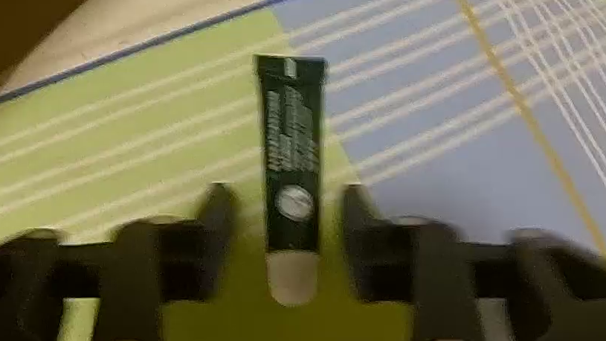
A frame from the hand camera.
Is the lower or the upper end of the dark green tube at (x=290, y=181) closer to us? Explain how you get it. Ends: lower (x=292, y=307); upper (x=289, y=55)
Axis, upper to lower (right, down, forward): [0.02, 0.97, -0.25]
Result: Lower
